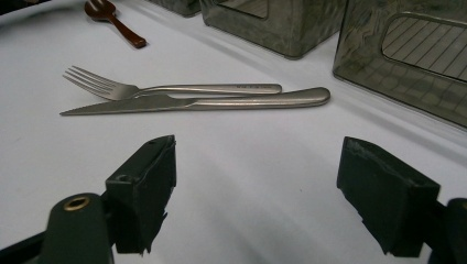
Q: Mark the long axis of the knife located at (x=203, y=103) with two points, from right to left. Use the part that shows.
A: (x=329, y=99) and (x=60, y=108)
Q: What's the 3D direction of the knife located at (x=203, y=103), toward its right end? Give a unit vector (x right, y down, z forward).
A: (0.99, -0.02, -0.14)
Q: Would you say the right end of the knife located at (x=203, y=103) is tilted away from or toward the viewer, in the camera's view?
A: toward the viewer
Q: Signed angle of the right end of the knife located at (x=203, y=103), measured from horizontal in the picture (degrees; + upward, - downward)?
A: 2
